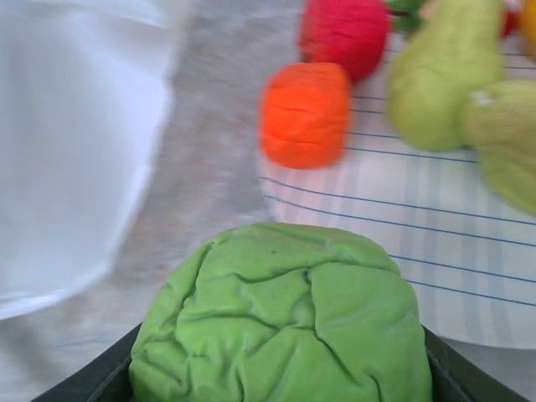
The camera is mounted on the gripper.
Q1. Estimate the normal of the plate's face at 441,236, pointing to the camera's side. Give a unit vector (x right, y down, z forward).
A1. x=-0.17, y=-0.46, z=-0.87

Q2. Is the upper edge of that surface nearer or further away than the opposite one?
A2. Further away.

